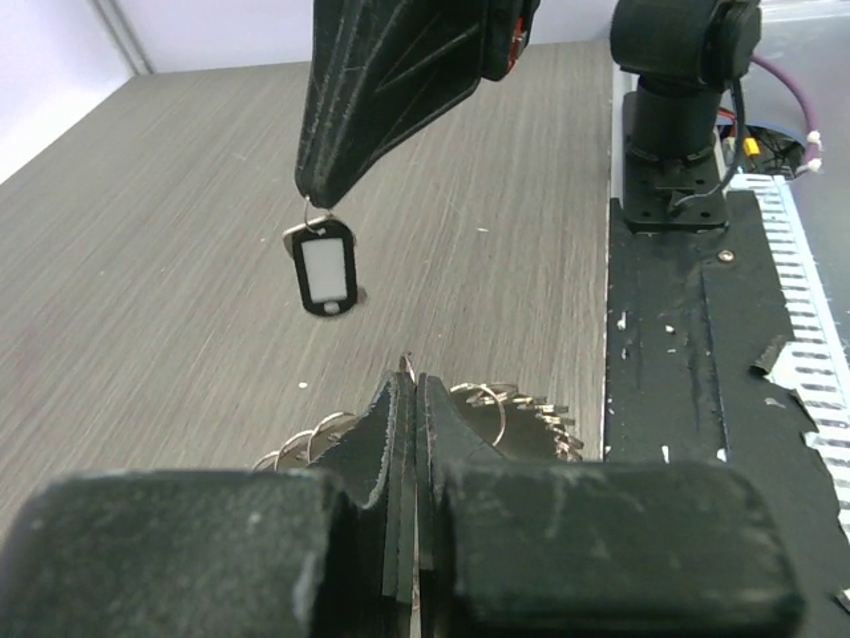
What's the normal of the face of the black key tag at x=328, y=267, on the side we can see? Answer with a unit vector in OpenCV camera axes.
x=0.17, y=0.28, z=-0.94
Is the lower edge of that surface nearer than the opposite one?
no
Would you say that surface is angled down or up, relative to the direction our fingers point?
up
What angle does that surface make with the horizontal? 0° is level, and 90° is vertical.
61 deg
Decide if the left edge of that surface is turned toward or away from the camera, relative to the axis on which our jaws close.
toward the camera
